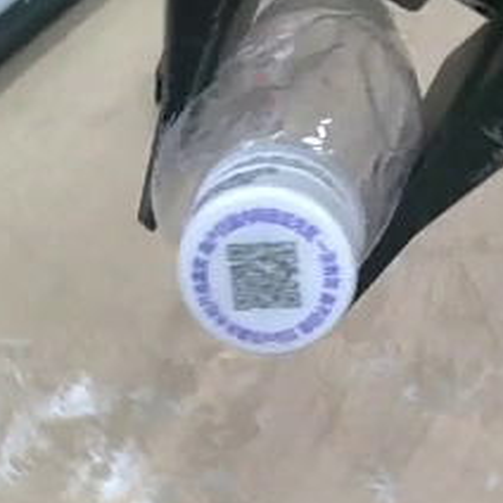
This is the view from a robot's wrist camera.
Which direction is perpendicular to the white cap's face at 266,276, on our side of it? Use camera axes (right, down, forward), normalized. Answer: x=-0.17, y=0.38, z=-0.91
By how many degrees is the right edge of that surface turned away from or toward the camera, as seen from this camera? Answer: 10 degrees toward.
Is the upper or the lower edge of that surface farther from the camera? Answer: Lower.
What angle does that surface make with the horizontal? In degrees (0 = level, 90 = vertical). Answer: 56 degrees.
